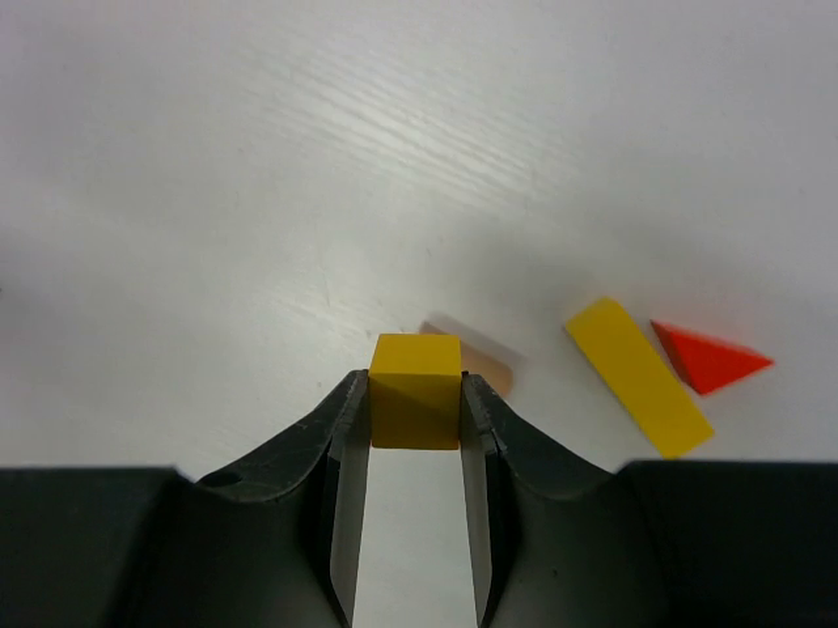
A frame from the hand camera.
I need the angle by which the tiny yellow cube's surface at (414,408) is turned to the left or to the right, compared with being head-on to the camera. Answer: to the left by 3°
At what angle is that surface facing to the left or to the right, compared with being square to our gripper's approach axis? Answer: to the left by 2°
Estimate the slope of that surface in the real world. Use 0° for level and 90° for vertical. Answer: 12°
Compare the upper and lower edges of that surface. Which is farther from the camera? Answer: the lower edge
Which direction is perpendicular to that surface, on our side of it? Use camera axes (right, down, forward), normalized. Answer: (-0.04, 0.36, -0.93)
